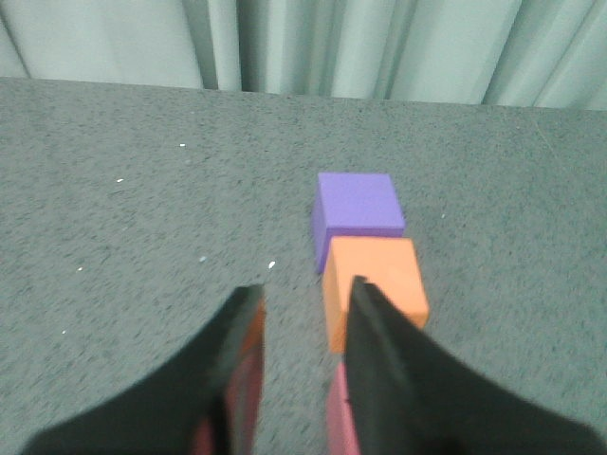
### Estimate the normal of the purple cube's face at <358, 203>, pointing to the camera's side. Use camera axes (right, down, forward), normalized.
[0.08, -0.66, -0.74]

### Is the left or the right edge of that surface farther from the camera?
Right

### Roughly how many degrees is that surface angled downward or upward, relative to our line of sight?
Up by 45 degrees

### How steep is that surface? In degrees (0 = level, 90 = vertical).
1 degree

